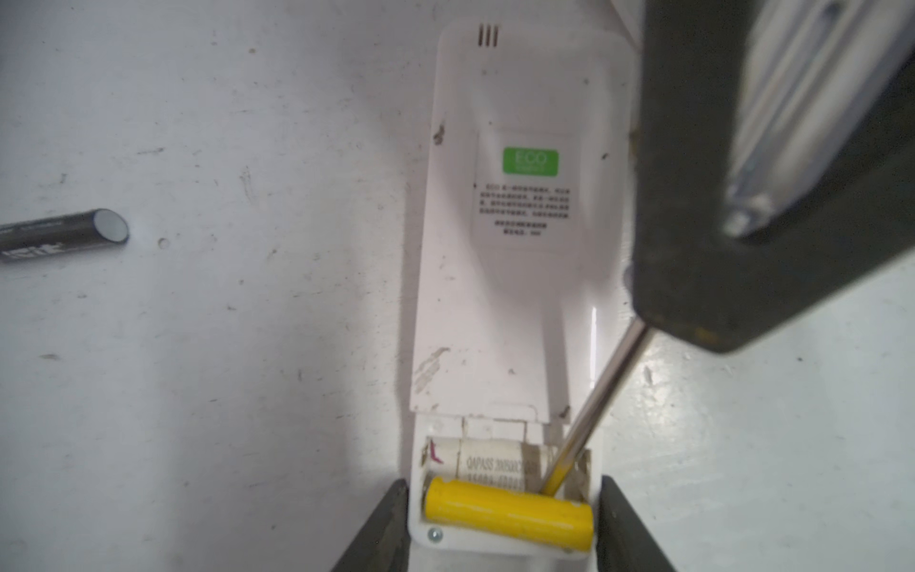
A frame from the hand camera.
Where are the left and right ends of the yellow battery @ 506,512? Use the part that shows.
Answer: 425,494 and 593,531
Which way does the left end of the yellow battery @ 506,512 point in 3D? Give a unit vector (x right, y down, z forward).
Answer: x=-0.97, y=-0.15, z=0.18
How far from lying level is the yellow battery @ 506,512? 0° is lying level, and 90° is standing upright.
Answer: 3 degrees
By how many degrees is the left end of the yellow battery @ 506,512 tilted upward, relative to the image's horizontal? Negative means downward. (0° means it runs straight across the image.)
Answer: 12
